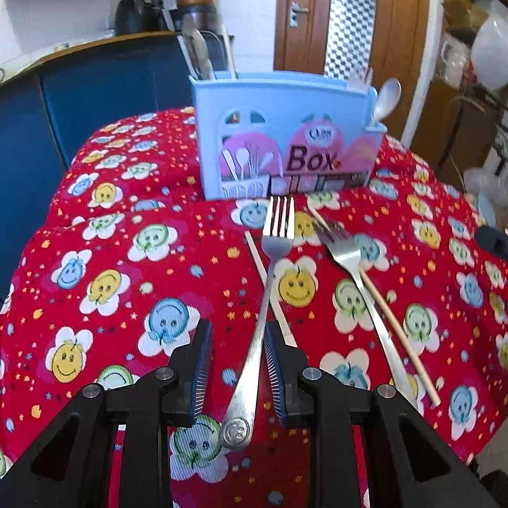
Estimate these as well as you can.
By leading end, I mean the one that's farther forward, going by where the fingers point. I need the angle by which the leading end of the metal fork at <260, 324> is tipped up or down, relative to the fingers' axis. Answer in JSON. {"direction": "up", "degrees": 36}
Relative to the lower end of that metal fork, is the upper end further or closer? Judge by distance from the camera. Further.
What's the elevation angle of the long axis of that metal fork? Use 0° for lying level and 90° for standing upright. 0 degrees.
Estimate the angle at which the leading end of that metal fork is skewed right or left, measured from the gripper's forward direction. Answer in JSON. {"direction": "right", "degrees": 16}
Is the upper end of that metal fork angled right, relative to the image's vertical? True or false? True.
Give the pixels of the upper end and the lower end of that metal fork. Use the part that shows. <284, 196> and <231, 449>
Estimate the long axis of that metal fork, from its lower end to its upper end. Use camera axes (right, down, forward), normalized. x=0.19, y=-0.74, z=0.64
